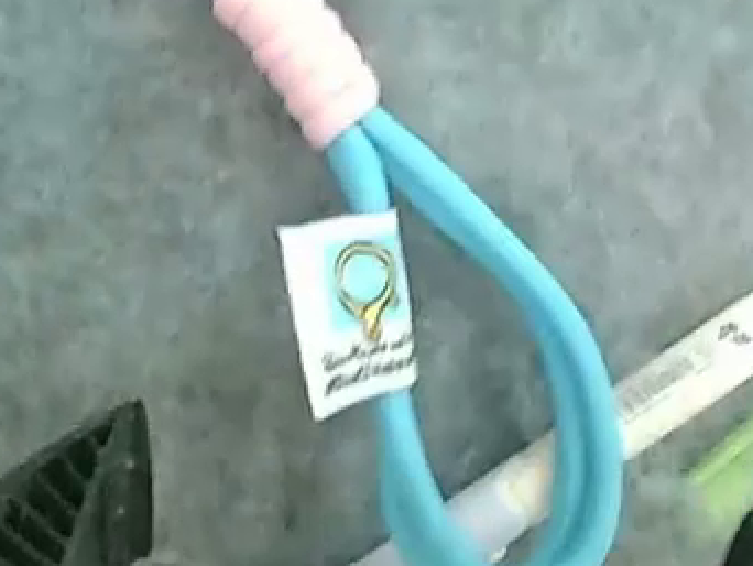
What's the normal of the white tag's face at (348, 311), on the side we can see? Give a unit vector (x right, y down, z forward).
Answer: x=0.50, y=0.09, z=-0.86
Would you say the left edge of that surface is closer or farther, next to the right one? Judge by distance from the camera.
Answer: Closer.
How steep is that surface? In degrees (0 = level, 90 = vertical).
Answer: 15 degrees.
